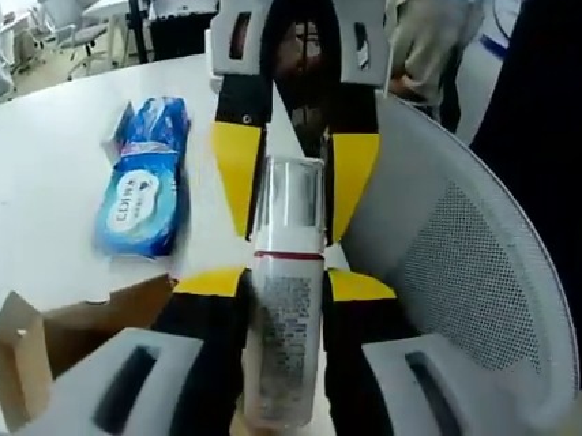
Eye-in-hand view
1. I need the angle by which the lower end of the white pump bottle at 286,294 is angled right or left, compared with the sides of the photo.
left by 4°
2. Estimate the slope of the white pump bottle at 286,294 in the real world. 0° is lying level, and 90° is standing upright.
15°
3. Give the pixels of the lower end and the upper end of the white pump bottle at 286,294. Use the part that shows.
276,428 and 295,155
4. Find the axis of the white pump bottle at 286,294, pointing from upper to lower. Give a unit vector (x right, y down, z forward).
x=-0.06, y=0.95, z=-0.31
